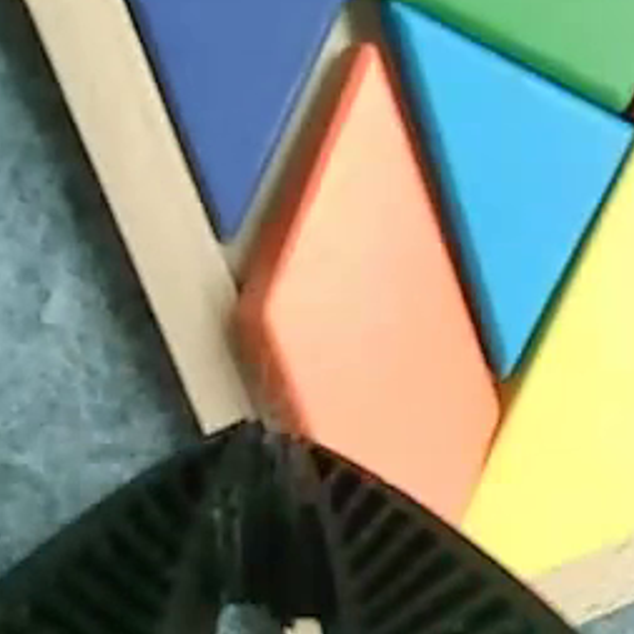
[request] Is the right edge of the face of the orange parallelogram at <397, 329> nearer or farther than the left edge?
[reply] farther
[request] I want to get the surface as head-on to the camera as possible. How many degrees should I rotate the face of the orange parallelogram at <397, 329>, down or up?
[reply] turn it up by 12 degrees
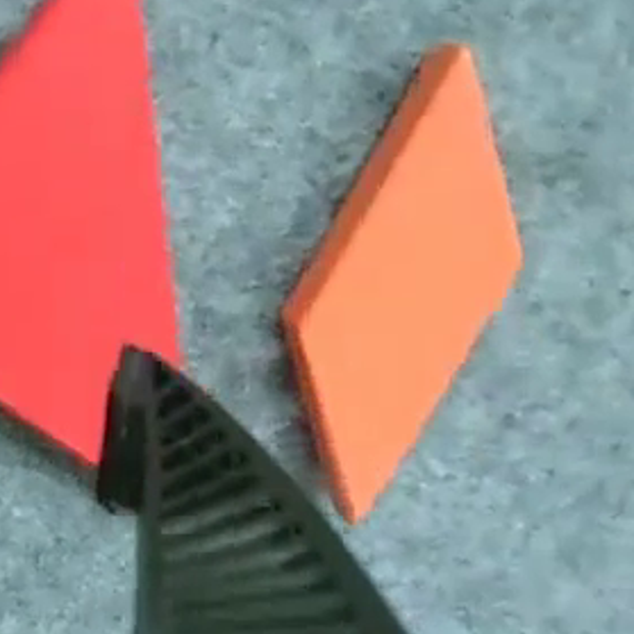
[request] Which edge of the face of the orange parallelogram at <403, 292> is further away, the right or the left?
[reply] right
